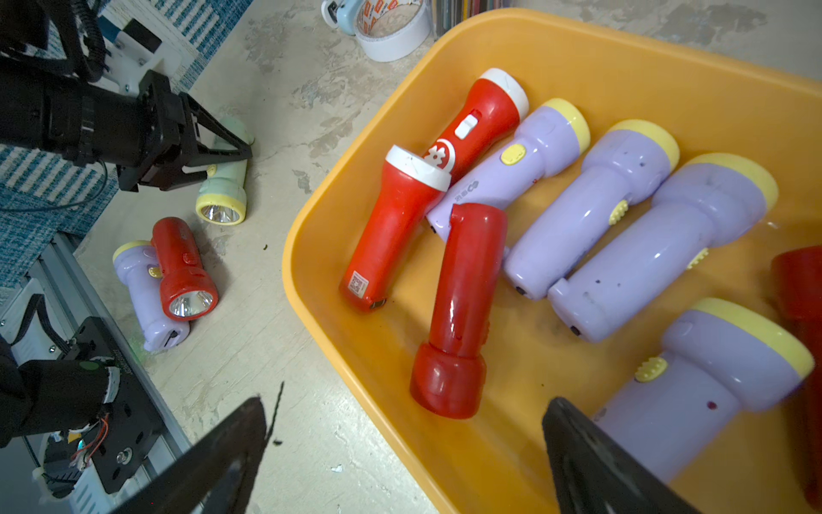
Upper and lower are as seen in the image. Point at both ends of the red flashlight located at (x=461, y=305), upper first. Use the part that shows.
(x=481, y=204) and (x=440, y=415)

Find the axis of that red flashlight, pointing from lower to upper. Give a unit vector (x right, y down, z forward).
x=0.22, y=-0.98, z=0.04

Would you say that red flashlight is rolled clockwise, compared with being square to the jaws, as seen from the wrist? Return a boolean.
True

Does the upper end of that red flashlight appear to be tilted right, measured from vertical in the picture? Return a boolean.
True

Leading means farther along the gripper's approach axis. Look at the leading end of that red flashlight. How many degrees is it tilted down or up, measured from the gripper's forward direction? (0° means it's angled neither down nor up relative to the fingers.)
Up by 61 degrees.

